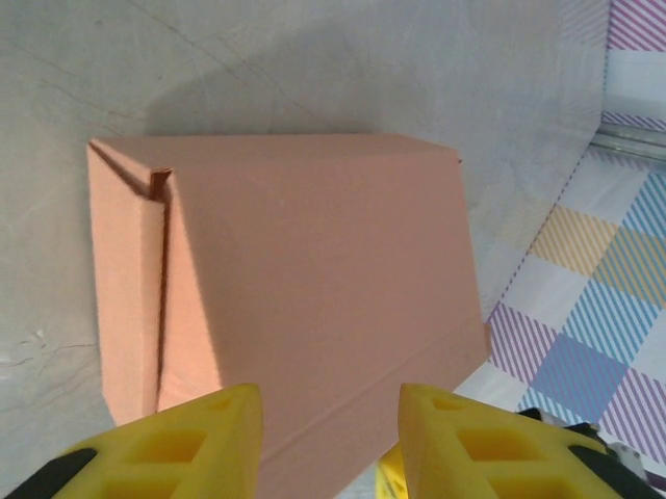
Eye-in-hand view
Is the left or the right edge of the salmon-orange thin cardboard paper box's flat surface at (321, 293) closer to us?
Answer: The left edge
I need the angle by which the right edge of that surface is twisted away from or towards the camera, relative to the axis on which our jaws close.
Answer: Away from the camera by 47°
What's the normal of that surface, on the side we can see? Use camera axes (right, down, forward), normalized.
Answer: x=0.74, y=0.05, z=-0.67
